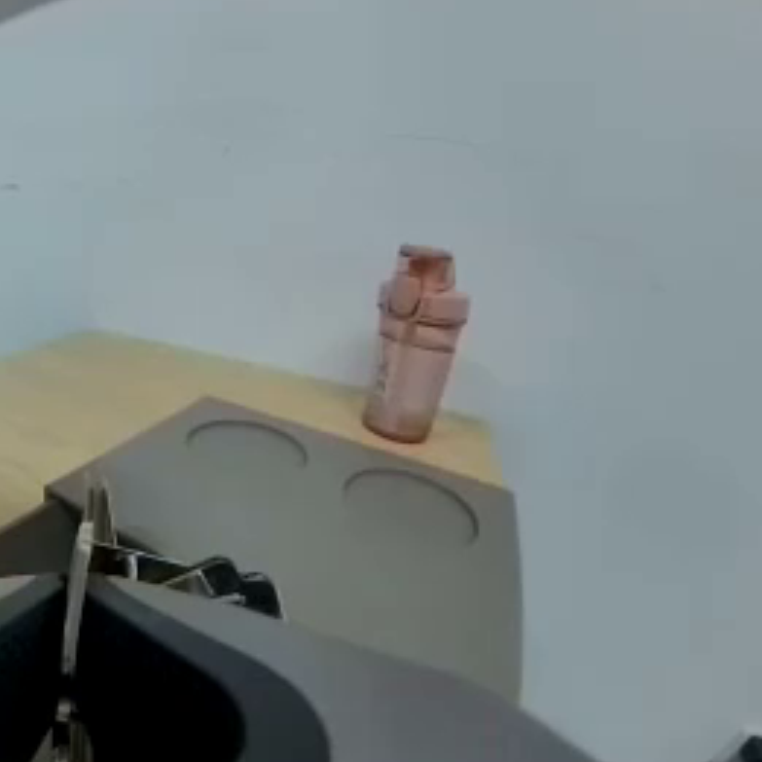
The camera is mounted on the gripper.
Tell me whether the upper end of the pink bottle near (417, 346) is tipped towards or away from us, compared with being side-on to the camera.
Towards

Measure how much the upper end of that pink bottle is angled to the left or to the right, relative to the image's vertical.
10 degrees right

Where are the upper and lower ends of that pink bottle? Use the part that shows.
(431, 247) and (396, 441)

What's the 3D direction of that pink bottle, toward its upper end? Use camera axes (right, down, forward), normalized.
[0.18, -0.93, -0.33]

